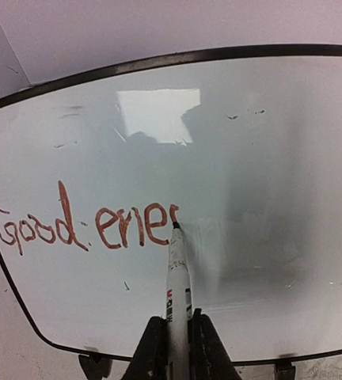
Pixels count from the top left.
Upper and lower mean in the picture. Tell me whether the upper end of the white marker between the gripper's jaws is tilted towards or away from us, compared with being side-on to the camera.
away

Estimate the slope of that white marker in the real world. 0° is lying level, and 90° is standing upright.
28 degrees

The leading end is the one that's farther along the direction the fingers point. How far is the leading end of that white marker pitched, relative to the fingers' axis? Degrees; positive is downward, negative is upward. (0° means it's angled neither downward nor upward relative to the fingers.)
4

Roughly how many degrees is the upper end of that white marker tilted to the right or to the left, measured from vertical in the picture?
left by 1 degree

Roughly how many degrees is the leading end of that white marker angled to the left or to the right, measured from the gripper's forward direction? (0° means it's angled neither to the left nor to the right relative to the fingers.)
0 degrees

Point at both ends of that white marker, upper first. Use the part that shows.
177,222 and 179,379

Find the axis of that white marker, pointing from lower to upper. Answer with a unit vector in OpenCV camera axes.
(0.02, -0.37, 0.93)

